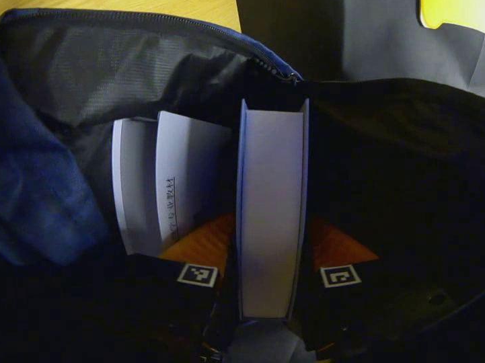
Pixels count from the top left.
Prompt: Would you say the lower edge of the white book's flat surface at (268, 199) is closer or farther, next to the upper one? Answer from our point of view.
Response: farther

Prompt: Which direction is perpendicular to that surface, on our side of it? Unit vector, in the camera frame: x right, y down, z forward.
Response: x=-0.20, y=0.11, z=-0.97

